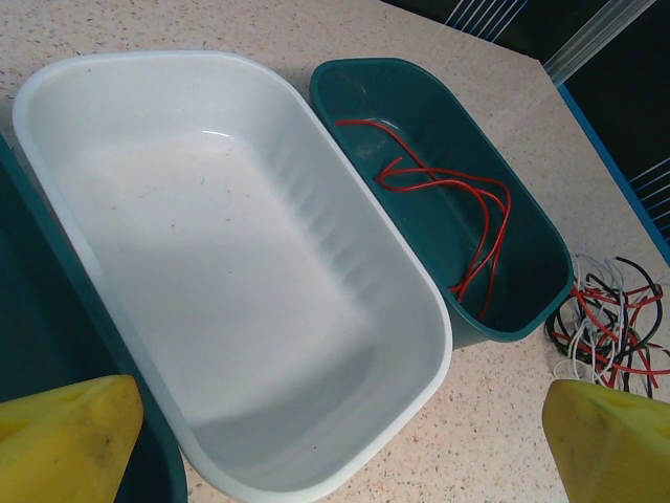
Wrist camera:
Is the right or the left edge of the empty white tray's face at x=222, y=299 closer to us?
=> The left edge
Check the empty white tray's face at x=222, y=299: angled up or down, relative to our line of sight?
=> Up
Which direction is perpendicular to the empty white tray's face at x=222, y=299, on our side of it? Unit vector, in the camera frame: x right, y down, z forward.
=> [0.44, -0.46, -0.77]
